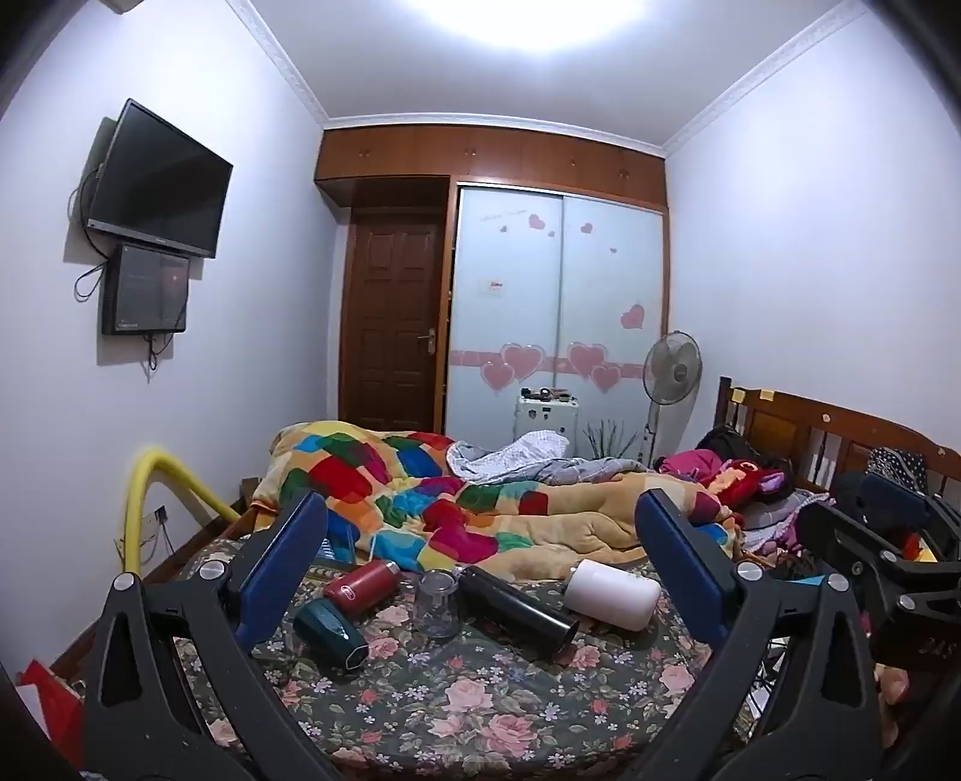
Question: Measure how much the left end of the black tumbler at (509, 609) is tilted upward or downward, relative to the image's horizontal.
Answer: 32° up

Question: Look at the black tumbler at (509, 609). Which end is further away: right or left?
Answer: left

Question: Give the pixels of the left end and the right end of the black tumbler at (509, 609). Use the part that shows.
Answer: (452, 570) and (569, 644)

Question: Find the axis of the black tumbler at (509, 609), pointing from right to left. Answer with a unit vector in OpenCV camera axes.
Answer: (-0.72, -0.22, 0.66)

